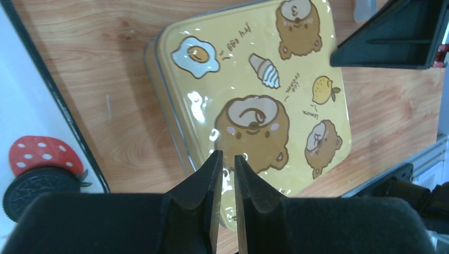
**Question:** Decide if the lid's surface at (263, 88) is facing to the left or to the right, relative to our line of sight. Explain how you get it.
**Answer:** Normal (right, down, forward): (0.46, 0.11, -0.88)
Result: To the right.

